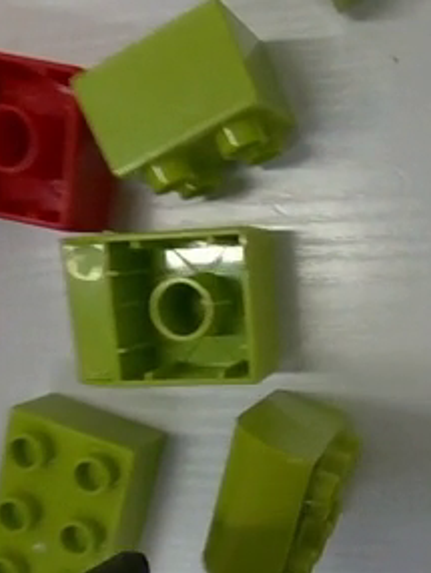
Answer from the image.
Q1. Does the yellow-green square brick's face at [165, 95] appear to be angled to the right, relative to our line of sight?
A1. No.

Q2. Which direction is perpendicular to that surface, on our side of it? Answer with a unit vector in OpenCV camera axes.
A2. [-0.31, 0.05, -0.95]

